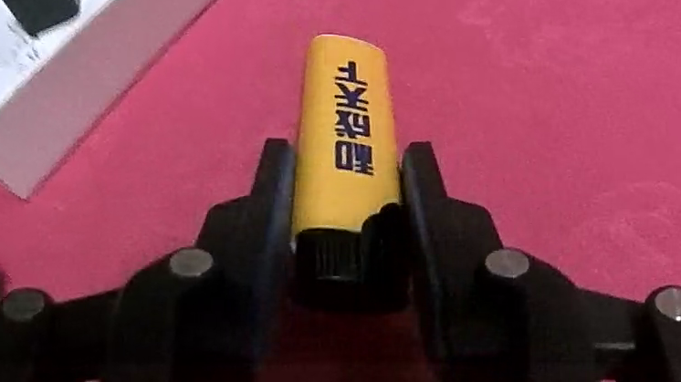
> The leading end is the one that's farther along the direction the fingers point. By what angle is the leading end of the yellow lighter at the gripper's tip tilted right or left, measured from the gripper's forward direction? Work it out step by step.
Ends: upper (345, 34); lower (352, 310)
Axis, lower to upper (right, down, forward): (-0.01, -0.81, 0.58)
Fingers: (0.01, -0.55, 0.84)
Result: Left by 1 degree
